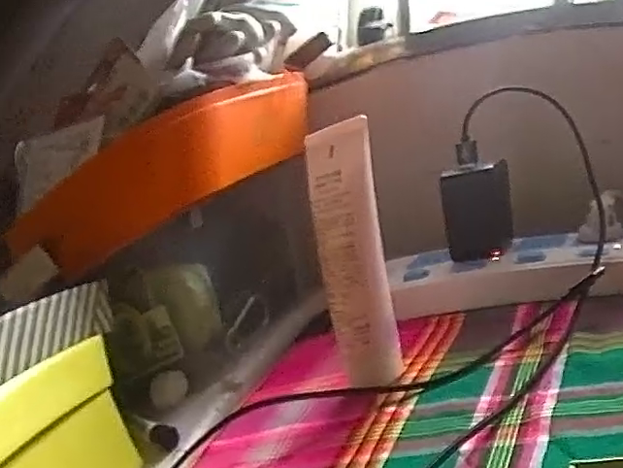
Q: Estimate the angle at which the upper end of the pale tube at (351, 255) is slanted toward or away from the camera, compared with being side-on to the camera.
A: 8° toward the camera
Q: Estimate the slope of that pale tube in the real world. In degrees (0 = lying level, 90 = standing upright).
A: 85°
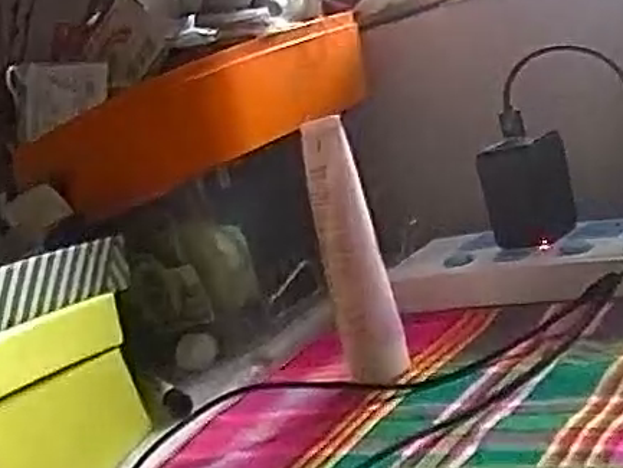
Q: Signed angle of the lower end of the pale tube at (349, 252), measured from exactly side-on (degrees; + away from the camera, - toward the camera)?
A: 10
